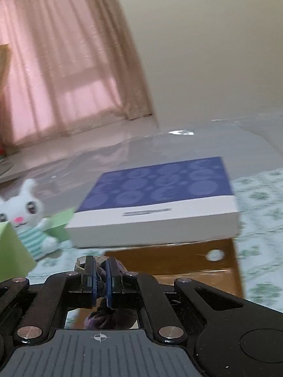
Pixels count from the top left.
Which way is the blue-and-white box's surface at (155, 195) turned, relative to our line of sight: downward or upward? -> Up.
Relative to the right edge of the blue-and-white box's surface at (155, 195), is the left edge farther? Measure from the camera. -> Yep.
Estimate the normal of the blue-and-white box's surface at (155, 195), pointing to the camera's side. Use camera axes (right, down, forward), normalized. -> [-0.24, -0.86, -0.44]
